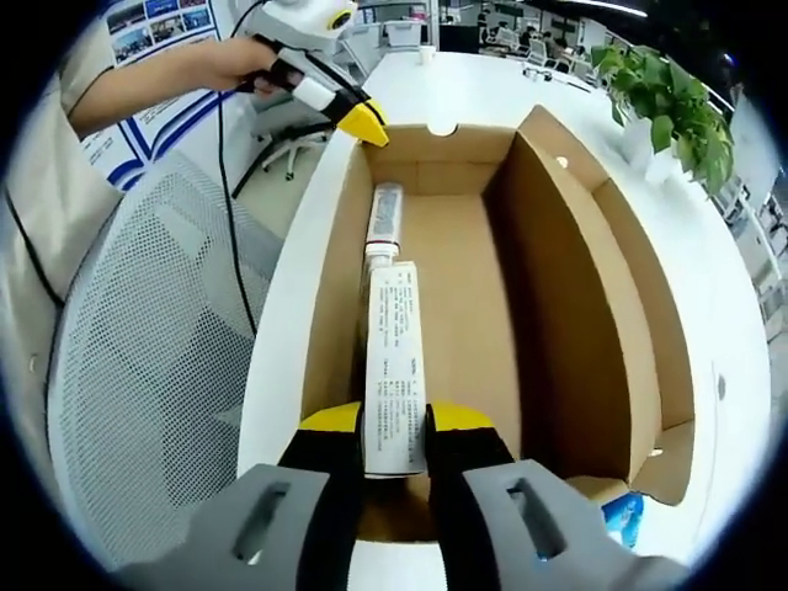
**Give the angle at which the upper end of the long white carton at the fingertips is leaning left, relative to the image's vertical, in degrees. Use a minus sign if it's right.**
0

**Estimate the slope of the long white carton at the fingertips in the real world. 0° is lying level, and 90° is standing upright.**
5°

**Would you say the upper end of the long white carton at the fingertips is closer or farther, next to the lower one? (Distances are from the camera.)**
Farther

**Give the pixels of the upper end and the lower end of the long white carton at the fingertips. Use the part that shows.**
(393, 262) and (395, 477)

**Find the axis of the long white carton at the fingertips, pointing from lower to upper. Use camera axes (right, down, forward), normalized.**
x=0.00, y=-0.83, z=0.56

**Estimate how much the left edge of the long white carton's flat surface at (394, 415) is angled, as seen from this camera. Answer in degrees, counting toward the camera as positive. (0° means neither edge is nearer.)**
-2

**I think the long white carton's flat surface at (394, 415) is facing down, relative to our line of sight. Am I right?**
No

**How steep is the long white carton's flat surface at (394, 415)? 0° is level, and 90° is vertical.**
8°

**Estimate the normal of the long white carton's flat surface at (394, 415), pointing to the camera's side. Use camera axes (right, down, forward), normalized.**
x=-0.04, y=-0.60, z=-0.80

